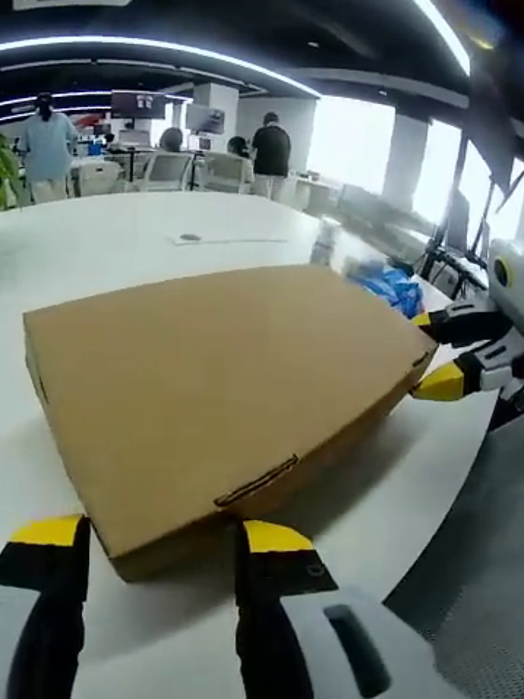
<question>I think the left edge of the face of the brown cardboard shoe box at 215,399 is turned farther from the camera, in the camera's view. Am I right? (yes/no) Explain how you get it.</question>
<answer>Normal (right, down, forward): (0.26, -0.77, -0.58)
Result: No</answer>
